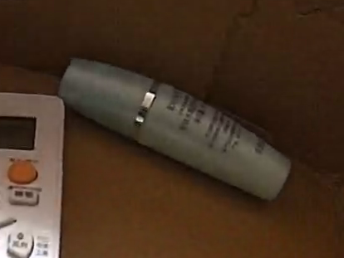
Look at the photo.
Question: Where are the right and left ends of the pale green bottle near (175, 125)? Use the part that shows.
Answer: (284, 185) and (61, 77)

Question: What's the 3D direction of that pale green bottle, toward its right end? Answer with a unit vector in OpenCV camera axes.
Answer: x=0.90, y=0.43, z=-0.03

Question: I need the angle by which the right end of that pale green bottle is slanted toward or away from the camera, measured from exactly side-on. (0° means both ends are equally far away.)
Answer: 2° toward

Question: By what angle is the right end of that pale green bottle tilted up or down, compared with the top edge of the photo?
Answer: 26° down

